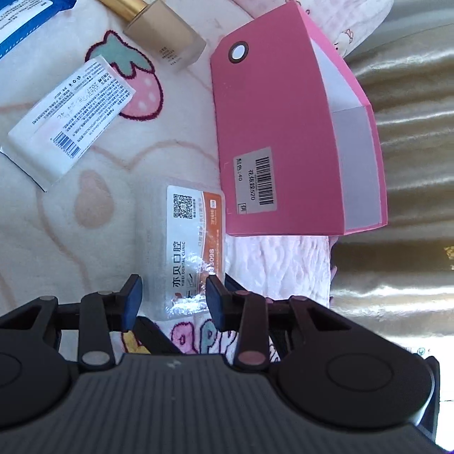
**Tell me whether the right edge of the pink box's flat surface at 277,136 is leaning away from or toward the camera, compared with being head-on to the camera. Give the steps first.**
Normal (right, down, forward): [-0.66, 0.02, -0.75]
Result: Toward the camera.

